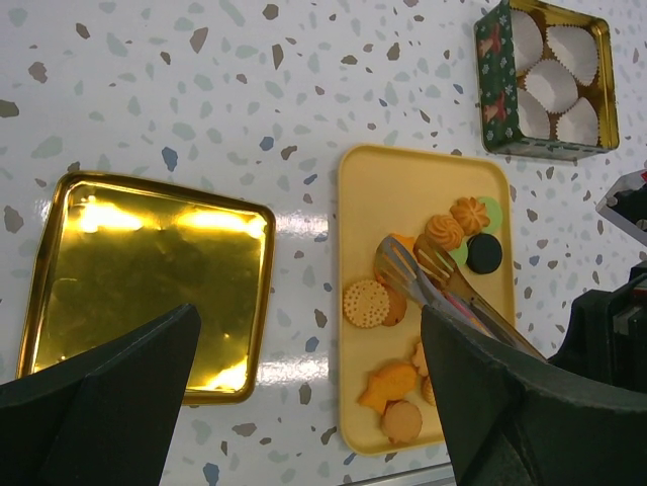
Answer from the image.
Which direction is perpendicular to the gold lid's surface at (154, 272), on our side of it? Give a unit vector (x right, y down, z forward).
[0.34, -0.09, -0.94]

